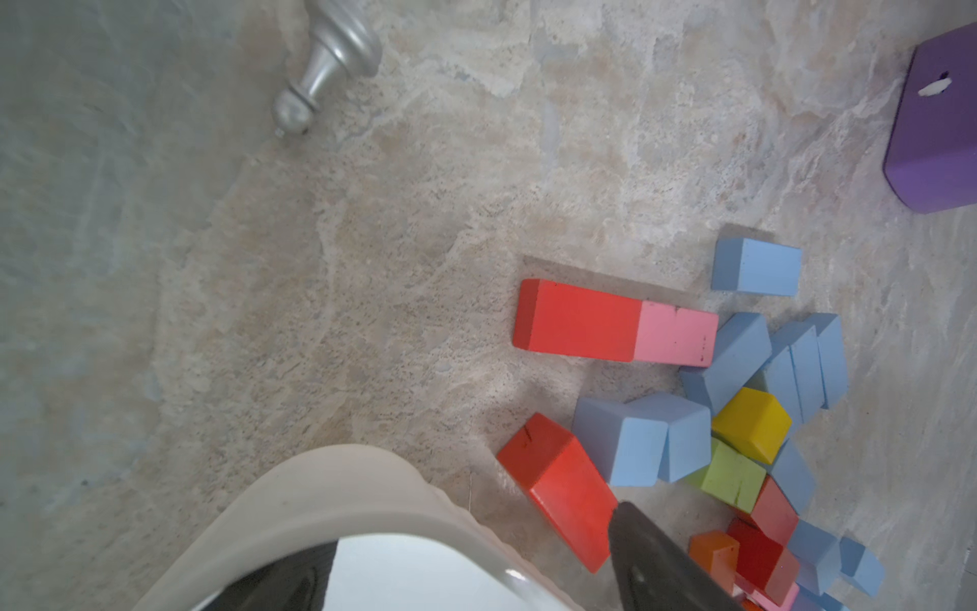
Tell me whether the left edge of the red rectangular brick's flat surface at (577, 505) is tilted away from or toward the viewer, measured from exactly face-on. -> toward
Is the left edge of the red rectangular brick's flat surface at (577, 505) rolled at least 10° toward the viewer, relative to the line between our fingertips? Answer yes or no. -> yes
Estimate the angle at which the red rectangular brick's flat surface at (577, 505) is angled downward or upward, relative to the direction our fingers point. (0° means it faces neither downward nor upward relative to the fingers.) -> up by 21°
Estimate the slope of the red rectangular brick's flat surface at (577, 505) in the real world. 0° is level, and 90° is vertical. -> 2°
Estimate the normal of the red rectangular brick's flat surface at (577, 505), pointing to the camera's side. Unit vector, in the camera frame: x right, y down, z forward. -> [0.45, 0.06, -0.89]
